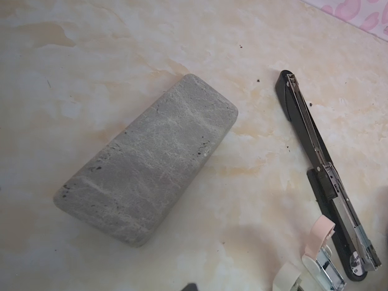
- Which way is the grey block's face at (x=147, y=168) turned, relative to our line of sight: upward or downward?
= upward
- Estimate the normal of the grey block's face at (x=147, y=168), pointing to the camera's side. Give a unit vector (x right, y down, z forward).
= x=0.08, y=-0.43, z=-0.90
